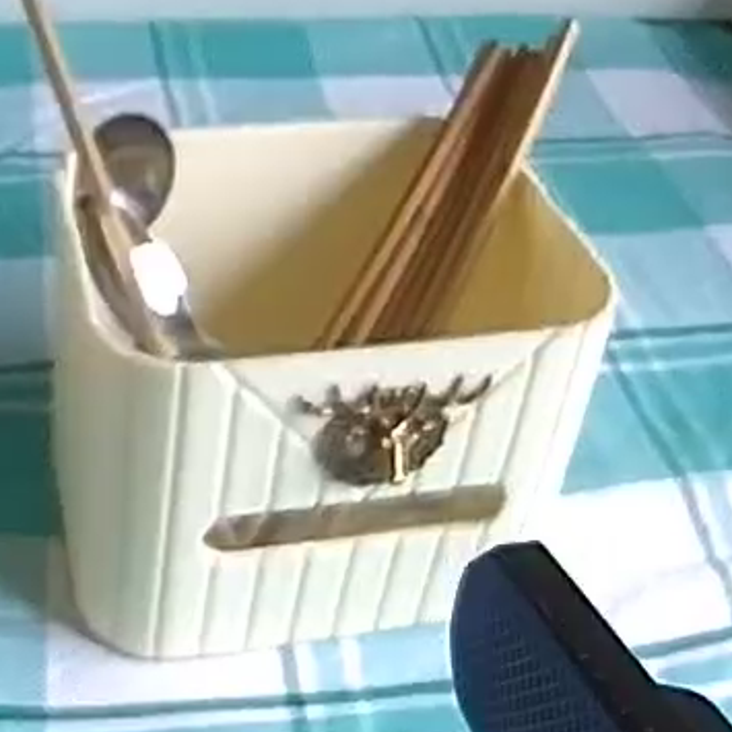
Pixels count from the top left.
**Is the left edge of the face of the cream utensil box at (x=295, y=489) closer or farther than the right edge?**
Closer.

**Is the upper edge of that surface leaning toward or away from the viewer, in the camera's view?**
Toward.

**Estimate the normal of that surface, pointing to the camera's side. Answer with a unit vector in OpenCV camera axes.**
x=0.30, y=0.63, z=-0.72

